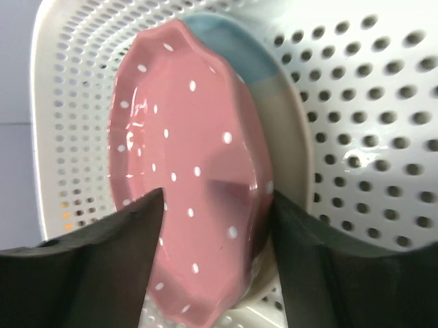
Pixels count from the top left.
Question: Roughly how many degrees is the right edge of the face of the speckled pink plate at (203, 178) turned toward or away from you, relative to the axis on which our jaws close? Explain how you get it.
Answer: Normal (right, down, forward): (-0.80, 0.09, -0.59)
Line between the fingertips: (1.00, 0.00, -0.03)
Result: Toward me by 52 degrees.

